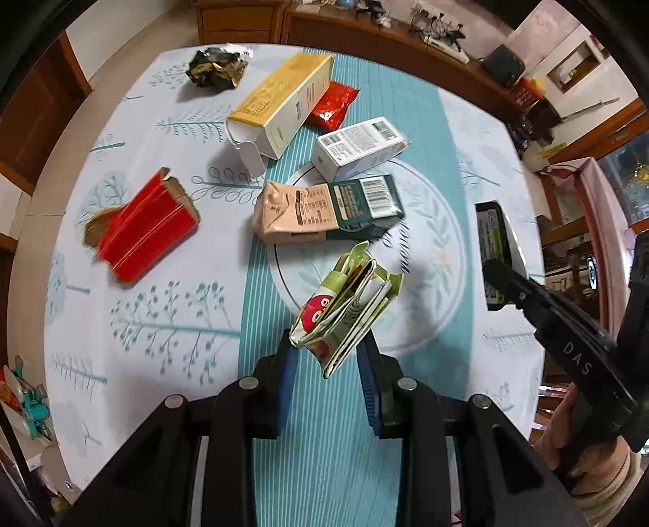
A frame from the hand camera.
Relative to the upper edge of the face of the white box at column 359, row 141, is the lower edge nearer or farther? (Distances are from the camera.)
Nearer.
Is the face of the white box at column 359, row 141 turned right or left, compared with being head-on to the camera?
Right.
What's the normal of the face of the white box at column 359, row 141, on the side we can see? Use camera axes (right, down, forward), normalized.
x=0.21, y=-0.19, z=-0.96
